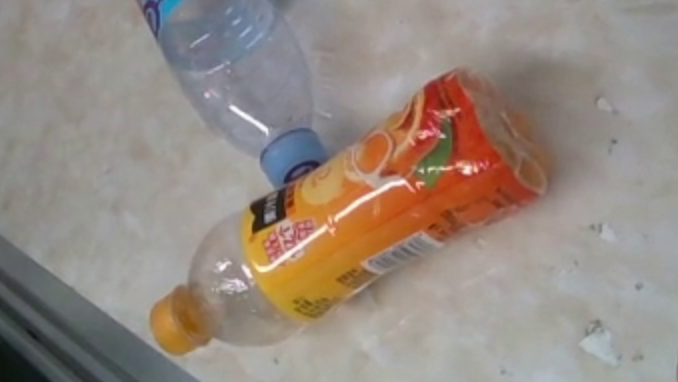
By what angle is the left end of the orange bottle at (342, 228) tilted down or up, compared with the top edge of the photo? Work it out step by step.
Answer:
Ends: left (156, 339); right (522, 119)
Result: down by 31°
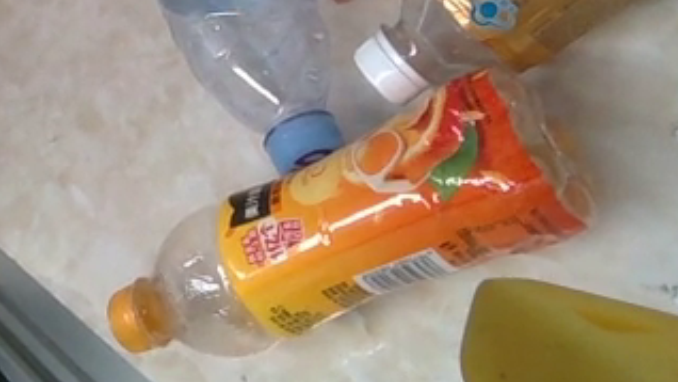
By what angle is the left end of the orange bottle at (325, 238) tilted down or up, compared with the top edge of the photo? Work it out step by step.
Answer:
Ends: left (112, 330); right (557, 137)
Result: down by 23°
